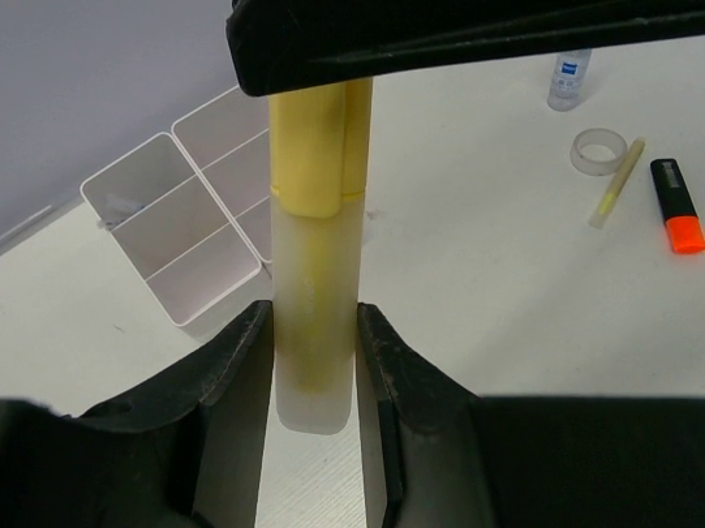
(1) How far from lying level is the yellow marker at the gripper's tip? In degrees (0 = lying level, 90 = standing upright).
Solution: 60 deg
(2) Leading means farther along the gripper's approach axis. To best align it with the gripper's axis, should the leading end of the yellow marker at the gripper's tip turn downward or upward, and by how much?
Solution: Turn it down by 73 deg
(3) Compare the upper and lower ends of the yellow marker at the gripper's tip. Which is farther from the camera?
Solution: Lower
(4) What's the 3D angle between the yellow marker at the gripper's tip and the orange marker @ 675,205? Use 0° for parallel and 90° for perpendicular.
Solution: 62 deg
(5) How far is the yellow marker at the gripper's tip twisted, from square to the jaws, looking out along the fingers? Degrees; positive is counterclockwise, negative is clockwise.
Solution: -3
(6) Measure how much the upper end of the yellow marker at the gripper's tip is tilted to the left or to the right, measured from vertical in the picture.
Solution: Right by 2 deg
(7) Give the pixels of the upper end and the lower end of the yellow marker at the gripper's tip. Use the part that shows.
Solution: 321,76 and 310,433
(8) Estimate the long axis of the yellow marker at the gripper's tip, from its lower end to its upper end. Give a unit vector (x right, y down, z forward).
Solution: (0.06, -0.83, -0.56)
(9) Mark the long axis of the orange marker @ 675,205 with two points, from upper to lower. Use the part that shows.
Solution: 660,158 and 691,253
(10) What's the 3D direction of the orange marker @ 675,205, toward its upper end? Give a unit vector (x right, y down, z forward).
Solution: (0.04, -0.88, 0.48)
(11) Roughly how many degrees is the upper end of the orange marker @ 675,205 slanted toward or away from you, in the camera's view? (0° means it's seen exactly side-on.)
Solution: Away by 31 deg
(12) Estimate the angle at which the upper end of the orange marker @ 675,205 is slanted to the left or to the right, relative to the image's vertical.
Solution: Left by 18 deg
